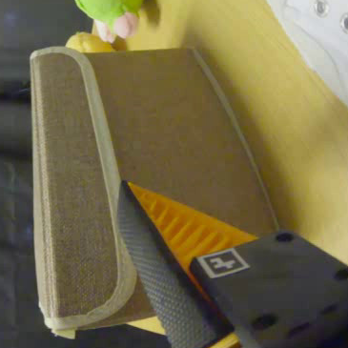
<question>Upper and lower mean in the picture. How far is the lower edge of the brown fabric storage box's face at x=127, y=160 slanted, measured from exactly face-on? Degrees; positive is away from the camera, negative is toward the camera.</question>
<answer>-28</answer>
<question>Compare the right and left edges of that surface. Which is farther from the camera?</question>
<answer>The right edge.</answer>
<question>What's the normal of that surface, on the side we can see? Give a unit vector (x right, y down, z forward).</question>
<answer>x=0.42, y=-0.41, z=-0.81</answer>
